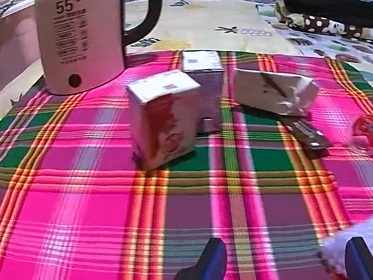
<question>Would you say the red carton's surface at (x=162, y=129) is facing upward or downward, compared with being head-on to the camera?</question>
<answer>Downward.</answer>
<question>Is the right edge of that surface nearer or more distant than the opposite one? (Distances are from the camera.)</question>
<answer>More distant.</answer>
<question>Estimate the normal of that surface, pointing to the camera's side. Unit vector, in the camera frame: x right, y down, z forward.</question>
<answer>(0.54, 0.53, -0.66)</answer>
